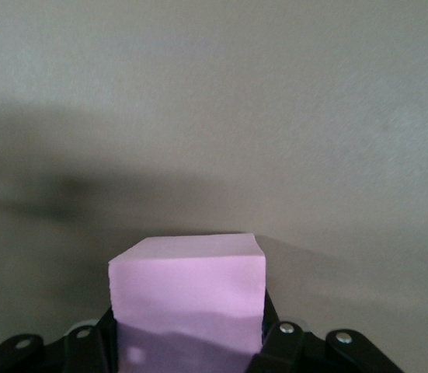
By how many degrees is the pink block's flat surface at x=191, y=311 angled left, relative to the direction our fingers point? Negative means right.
3
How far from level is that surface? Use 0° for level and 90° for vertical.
5°.
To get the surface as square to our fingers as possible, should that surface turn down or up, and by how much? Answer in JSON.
{"turn": "down", "degrees": 4}
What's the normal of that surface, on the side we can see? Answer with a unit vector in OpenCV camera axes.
(-0.04, 0.05, -1.00)
